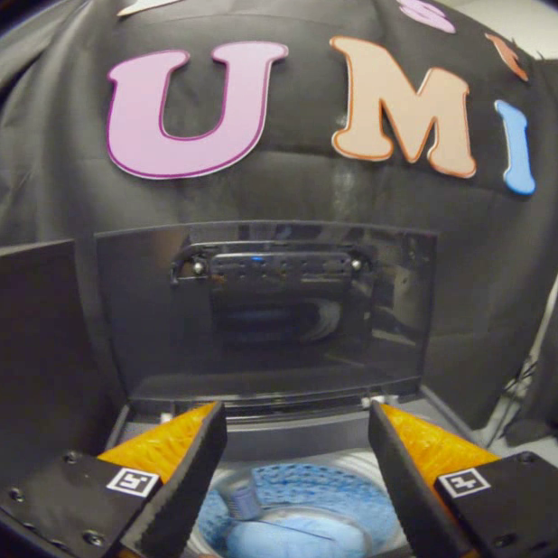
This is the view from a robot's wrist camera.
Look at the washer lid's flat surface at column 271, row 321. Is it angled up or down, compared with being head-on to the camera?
down
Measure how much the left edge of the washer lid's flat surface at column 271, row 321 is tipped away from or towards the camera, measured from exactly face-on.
6° towards
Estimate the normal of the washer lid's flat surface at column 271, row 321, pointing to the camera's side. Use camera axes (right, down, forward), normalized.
[0.12, 0.22, -0.97]
